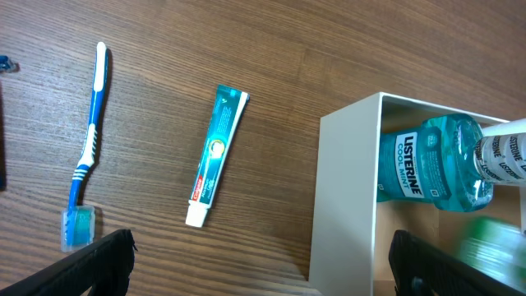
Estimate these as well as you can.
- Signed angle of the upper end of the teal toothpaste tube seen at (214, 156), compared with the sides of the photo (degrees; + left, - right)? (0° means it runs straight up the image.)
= -17
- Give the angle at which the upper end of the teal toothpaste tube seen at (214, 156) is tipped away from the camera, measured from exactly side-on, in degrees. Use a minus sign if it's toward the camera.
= 12
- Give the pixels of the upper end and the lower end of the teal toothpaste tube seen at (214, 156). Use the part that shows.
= (234, 88) and (193, 226)
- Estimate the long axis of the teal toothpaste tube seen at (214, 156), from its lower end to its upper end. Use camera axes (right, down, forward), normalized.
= x=0.23, y=-0.93, z=0.27
